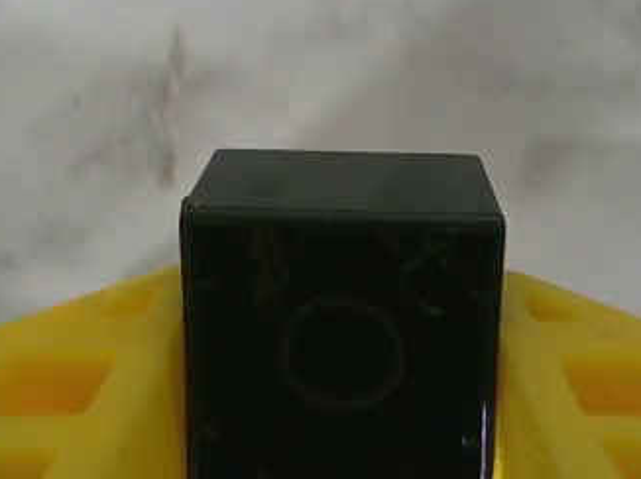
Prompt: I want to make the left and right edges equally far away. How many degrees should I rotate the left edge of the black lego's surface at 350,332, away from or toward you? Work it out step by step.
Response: Normal (right, down, forward): (-0.12, 0.39, -0.91)
Result: Turn it toward me by 6 degrees.

